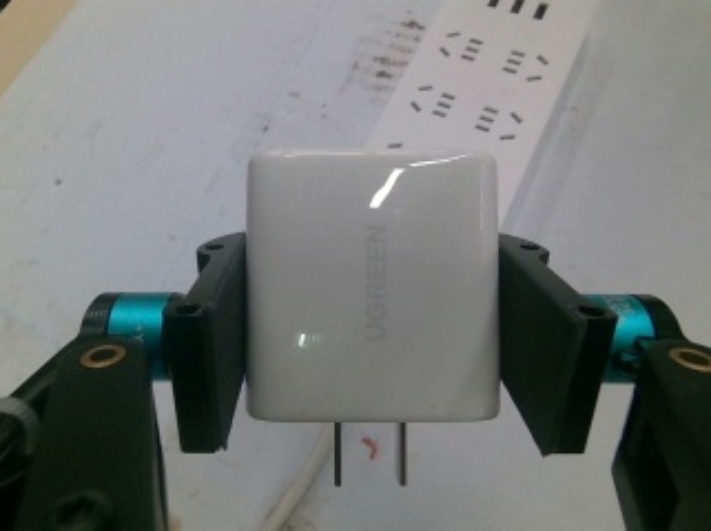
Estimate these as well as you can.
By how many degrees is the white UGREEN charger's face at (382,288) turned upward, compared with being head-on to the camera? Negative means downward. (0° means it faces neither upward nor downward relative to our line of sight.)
1
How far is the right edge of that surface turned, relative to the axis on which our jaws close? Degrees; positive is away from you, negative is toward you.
-1
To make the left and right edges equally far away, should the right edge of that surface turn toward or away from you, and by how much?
turn it 6 deg toward me
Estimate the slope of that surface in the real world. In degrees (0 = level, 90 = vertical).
17 deg
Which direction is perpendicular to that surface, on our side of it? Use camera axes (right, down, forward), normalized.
[0.05, -0.07, -1.00]
